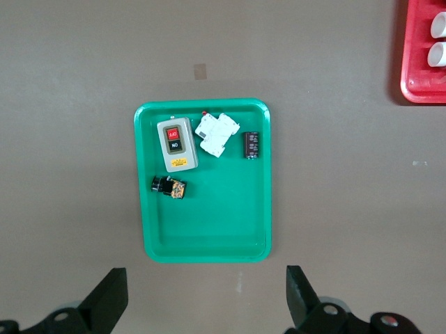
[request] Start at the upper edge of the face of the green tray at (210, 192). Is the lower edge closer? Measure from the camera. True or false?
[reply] false
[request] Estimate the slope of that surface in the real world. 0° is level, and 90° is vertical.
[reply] 1°
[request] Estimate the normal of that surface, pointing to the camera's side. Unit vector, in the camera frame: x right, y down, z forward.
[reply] [-0.06, 0.16, -0.99]
